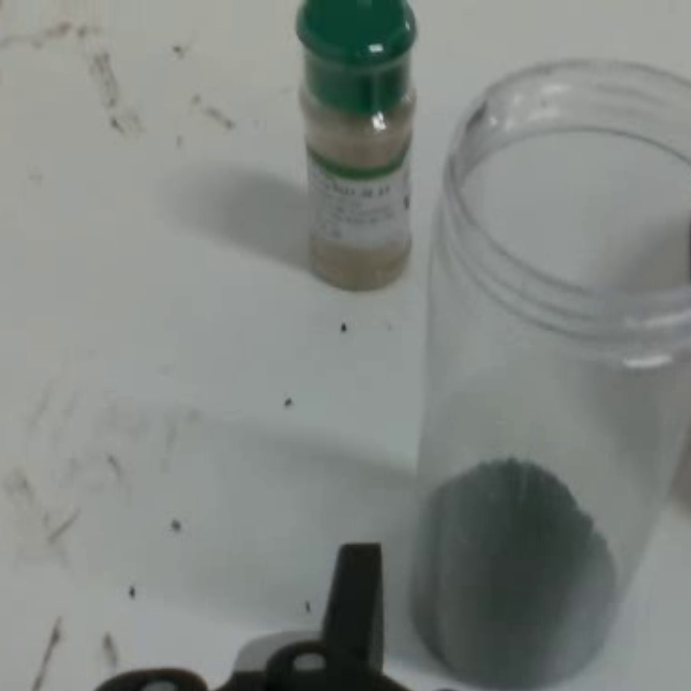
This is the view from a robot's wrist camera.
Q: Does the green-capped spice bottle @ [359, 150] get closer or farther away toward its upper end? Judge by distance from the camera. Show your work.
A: Ends: upper [357, 0]; lower [362, 290]
Axis, lower to upper (right, down, forward): (-0.02, -0.67, -0.75)
Result: Closer.
